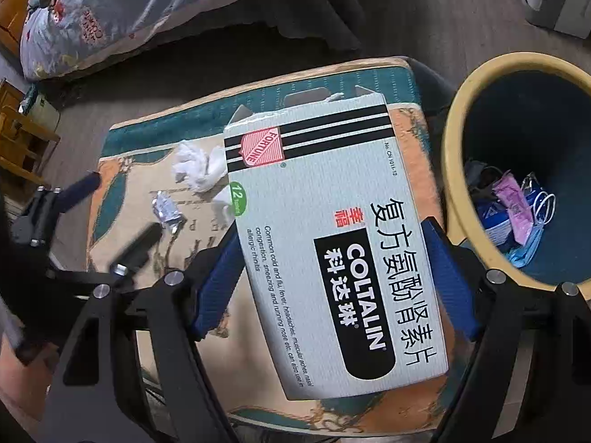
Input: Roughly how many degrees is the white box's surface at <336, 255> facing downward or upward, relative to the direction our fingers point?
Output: 30° up
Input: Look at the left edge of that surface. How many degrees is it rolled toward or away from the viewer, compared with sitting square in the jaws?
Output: 2° away
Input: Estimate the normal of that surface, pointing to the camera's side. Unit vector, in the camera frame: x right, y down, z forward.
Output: [-0.18, -0.02, -0.98]
